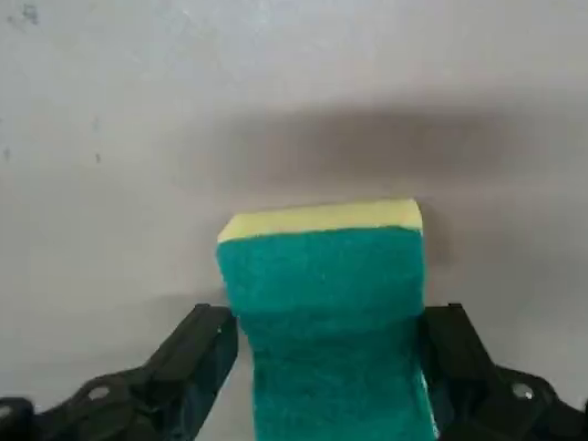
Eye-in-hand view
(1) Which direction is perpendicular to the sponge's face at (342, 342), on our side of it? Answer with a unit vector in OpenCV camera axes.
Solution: x=-0.16, y=0.34, z=-0.93
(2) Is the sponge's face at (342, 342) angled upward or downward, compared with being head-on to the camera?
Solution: down
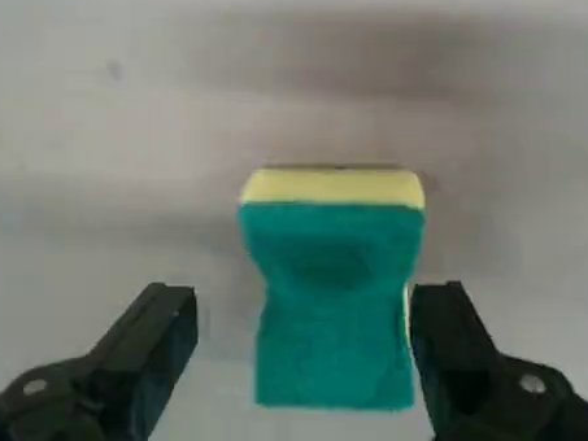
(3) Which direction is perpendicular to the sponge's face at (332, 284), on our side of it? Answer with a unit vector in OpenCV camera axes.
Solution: x=-0.14, y=0.52, z=-0.84
